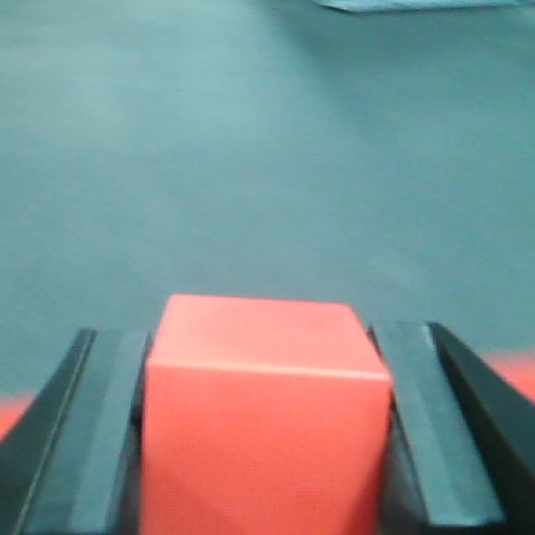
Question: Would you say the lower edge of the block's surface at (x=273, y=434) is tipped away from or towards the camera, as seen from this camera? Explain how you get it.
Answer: Normal (right, down, forward): [-0.01, 0.23, -0.97]
Result: Away from the camera

